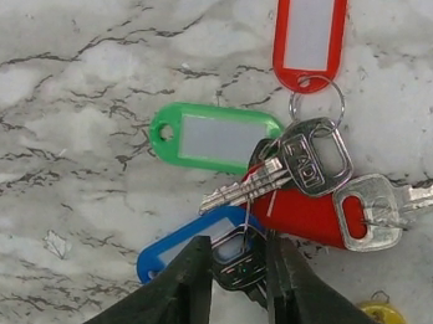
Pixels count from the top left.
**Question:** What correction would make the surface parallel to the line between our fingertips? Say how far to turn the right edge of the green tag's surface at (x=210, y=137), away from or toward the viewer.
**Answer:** turn it away from the viewer by 13 deg

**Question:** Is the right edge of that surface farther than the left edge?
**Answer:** no

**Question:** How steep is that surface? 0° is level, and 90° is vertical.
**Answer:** 2 deg

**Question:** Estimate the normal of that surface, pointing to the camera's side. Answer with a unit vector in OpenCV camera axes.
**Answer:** x=-0.29, y=0.03, z=-0.96

